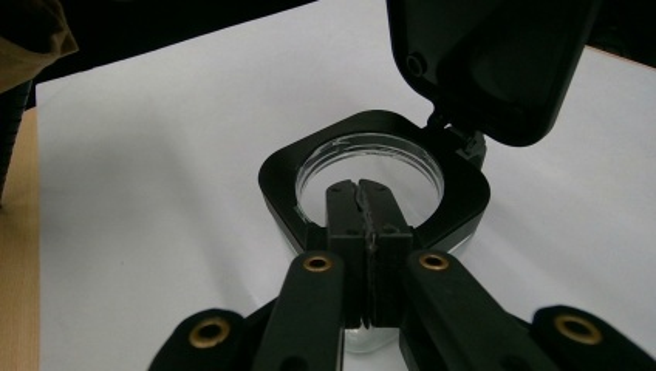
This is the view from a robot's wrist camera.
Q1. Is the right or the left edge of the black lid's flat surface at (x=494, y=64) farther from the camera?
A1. the left edge

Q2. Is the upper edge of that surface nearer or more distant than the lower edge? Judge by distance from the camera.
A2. nearer

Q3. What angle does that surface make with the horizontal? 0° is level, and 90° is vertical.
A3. 87°

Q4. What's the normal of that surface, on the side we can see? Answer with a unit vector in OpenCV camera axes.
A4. x=-0.83, y=0.43, z=-0.37

